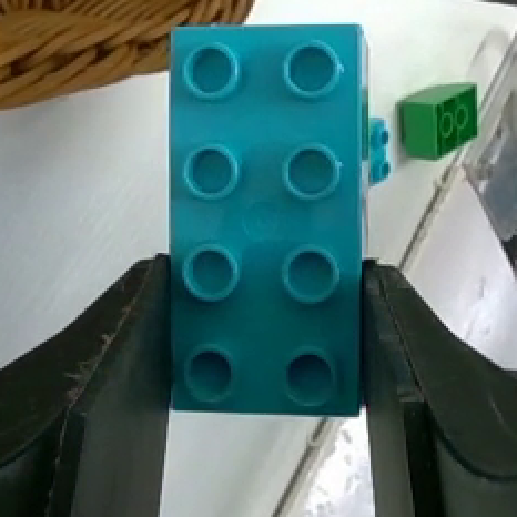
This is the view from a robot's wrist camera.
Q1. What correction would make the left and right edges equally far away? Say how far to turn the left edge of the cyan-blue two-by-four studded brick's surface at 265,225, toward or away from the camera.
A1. turn it 5 deg toward the camera

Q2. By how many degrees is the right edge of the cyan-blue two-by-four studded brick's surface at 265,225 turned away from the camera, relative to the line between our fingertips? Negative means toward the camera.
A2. -3

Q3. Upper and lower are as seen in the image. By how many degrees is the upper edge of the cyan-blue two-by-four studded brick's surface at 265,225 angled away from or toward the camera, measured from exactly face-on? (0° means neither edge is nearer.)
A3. 1 deg toward

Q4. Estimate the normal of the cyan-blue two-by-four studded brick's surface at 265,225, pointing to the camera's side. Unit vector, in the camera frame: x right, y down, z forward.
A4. [-0.10, 0.06, -0.99]

